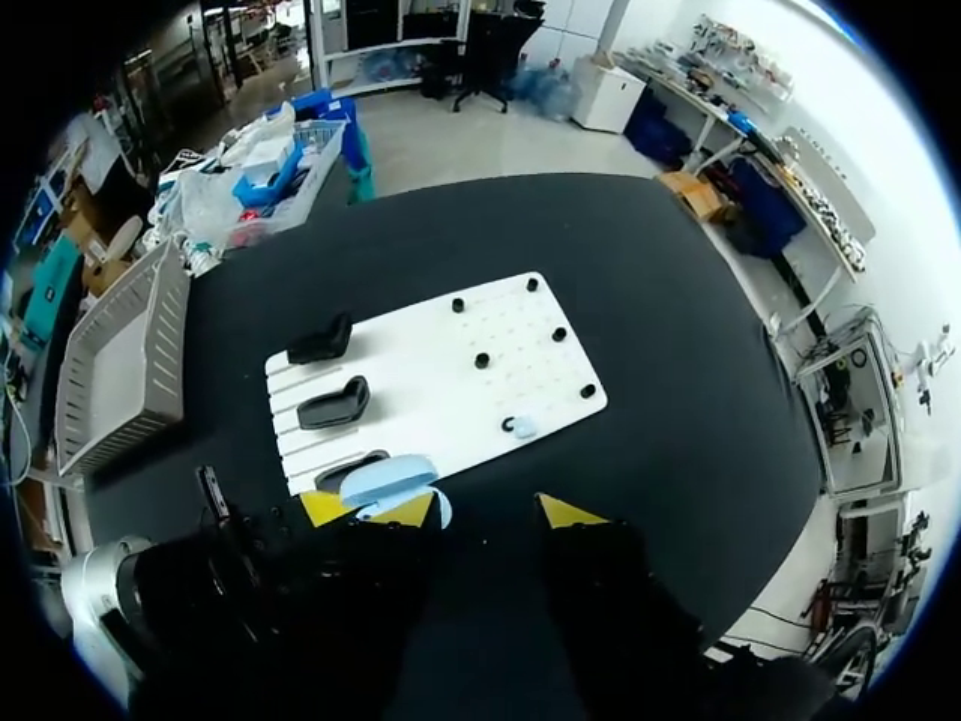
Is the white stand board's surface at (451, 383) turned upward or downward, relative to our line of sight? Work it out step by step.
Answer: Normal (right, down, forward): (0.10, -0.37, -0.92)
Result: Up.
